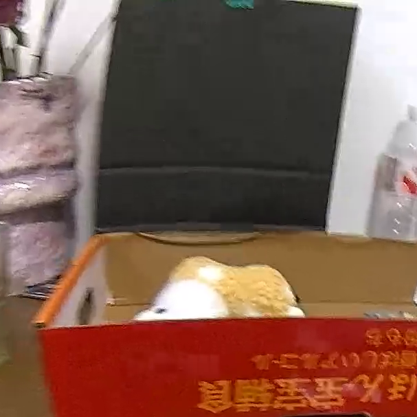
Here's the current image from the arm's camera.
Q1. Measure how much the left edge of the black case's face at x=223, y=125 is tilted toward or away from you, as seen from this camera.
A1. 2 degrees toward me

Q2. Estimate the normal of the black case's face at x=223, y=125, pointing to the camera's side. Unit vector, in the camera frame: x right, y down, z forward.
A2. [0.01, 0.14, -0.99]

